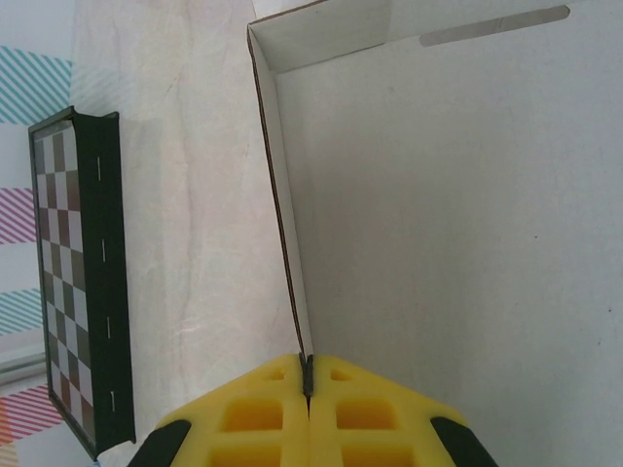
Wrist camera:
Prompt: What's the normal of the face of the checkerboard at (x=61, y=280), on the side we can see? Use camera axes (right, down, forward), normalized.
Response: [-0.68, 0.07, -0.73]

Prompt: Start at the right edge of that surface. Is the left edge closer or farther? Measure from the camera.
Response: Farther.

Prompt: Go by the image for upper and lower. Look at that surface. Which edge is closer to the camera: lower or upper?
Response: Upper.

